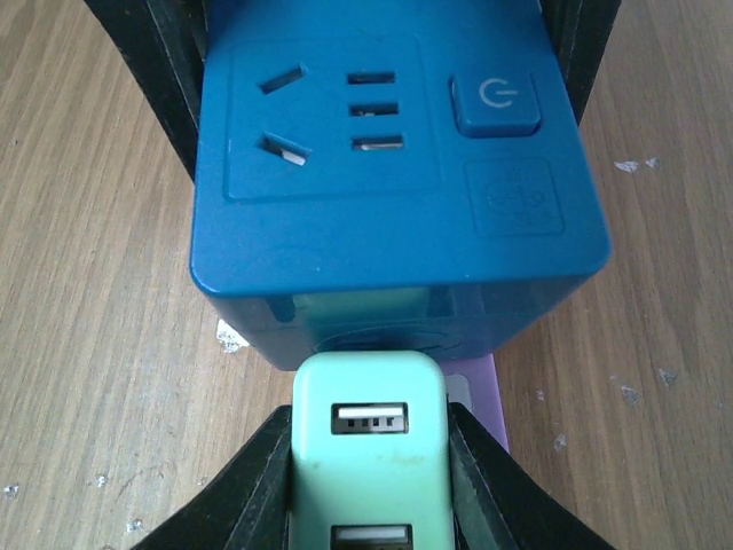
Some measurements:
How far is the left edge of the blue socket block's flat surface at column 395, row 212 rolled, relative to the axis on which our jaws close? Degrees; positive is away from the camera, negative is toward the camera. -1
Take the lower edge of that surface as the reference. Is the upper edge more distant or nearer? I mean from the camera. More distant
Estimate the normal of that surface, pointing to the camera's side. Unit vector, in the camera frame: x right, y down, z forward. (0.01, -0.37, -0.93)
